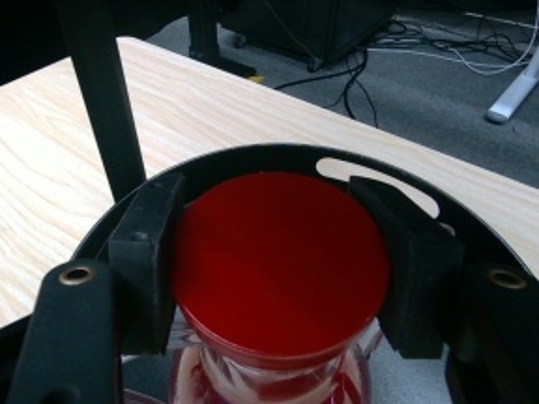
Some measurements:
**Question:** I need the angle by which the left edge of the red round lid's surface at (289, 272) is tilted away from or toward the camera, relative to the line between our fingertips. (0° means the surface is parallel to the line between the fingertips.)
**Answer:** Away from the camera by 2°.

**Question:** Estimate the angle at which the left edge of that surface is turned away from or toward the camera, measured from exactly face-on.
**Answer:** Toward the camera by 6°.

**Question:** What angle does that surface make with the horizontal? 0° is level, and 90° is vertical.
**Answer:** 3°.

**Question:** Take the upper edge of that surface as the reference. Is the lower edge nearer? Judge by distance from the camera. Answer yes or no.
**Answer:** Yes.

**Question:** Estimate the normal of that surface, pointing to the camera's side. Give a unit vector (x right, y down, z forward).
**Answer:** [0.05, -0.67, -0.74]

